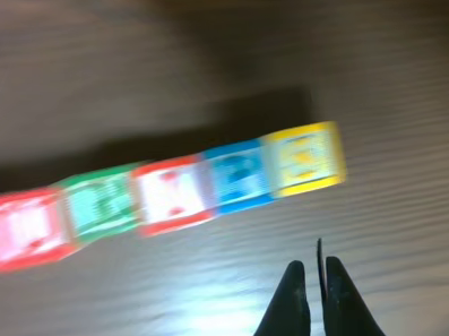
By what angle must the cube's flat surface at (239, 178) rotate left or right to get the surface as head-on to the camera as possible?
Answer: turn it 1 deg right
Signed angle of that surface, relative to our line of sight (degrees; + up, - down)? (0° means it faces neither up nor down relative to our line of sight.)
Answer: -4
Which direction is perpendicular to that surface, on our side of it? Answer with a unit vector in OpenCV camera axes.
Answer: (-0.06, 0.05, -1.00)
